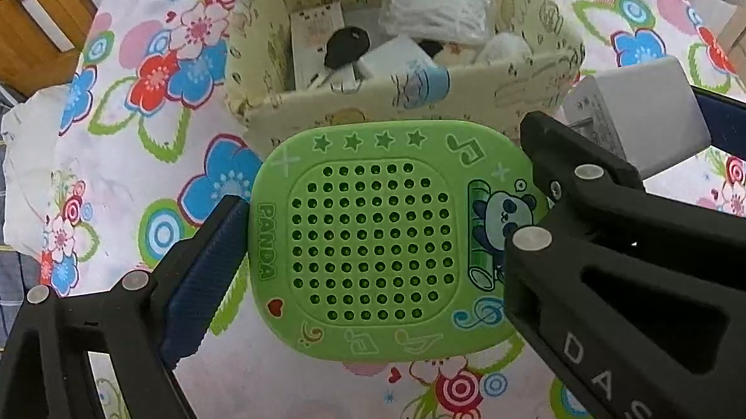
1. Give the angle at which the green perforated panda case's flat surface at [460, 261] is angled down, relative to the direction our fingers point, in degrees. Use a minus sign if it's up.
-39
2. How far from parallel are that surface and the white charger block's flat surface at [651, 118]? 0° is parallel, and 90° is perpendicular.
2 deg
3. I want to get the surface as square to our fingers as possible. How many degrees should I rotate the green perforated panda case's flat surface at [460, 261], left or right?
turn it right by 2 deg
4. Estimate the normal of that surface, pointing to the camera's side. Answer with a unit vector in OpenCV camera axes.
[-0.07, -0.11, -0.99]
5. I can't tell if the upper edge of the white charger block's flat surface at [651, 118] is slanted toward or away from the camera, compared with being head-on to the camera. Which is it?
away
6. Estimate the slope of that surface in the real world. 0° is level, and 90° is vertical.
11 deg
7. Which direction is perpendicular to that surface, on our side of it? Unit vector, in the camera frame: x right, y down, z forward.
[-0.04, -0.09, -1.00]
